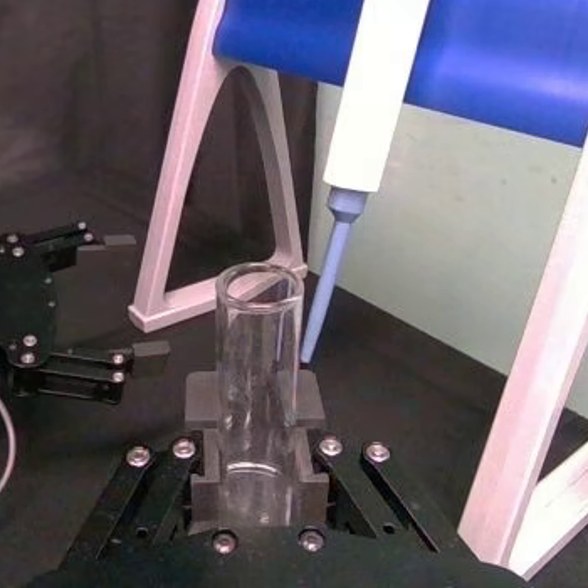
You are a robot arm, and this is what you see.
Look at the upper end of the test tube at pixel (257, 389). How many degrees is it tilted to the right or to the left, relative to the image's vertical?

2° right.

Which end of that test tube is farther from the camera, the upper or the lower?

Lower.

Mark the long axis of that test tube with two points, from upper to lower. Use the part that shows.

(262, 264) and (252, 528)

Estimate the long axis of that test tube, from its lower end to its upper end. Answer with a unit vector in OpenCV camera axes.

x=0.05, y=-0.94, z=-0.34

